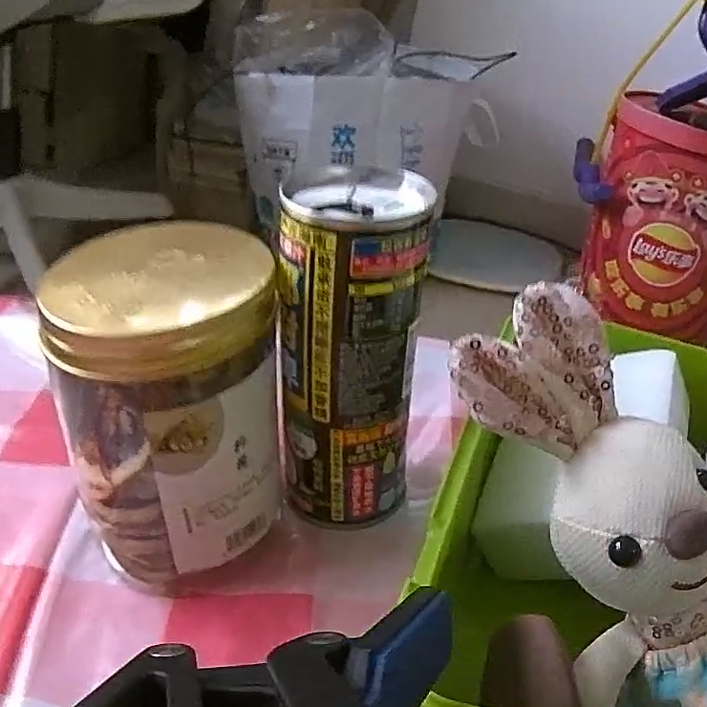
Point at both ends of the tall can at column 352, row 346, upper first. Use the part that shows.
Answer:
column 372, row 167 and column 344, row 526
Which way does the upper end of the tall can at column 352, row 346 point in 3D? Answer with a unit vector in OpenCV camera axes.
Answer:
x=0.06, y=-0.85, z=-0.52
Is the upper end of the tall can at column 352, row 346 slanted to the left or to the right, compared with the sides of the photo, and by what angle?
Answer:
right by 4°
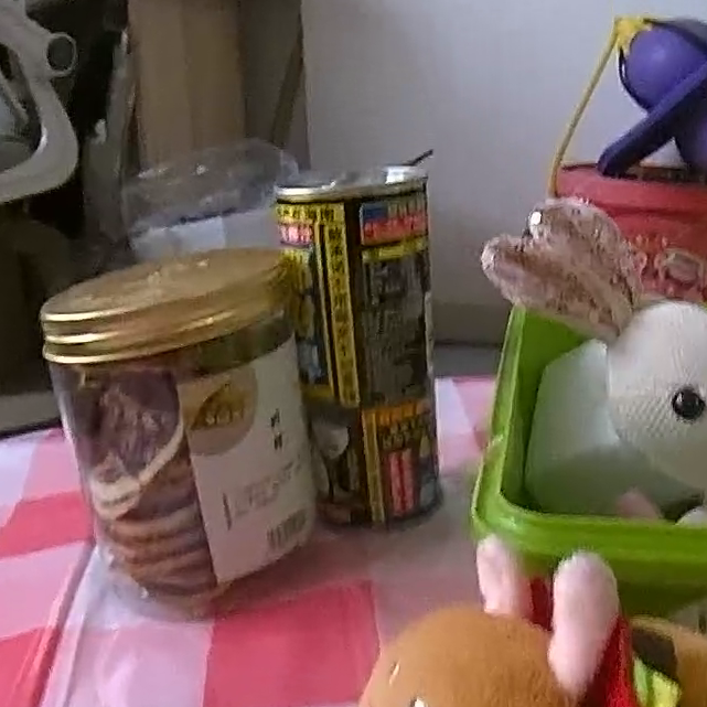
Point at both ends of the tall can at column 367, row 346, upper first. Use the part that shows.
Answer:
column 361, row 168 and column 377, row 526
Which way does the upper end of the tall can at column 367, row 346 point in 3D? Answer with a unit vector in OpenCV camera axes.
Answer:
x=-0.06, y=-0.95, z=-0.30
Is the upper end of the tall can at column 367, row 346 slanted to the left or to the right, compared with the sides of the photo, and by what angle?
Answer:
left by 3°
